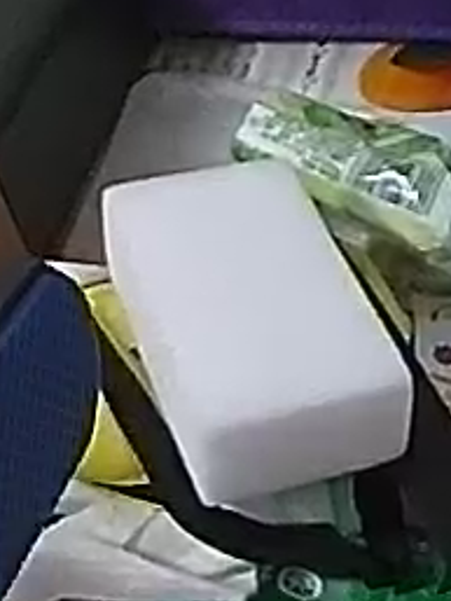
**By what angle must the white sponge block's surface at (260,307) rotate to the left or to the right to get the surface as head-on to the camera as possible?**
Turn it 14° to the right

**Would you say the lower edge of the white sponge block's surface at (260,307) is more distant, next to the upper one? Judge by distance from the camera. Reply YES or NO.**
NO

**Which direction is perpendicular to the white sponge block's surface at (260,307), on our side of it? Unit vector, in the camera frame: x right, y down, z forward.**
x=-0.21, y=-0.58, z=-0.79

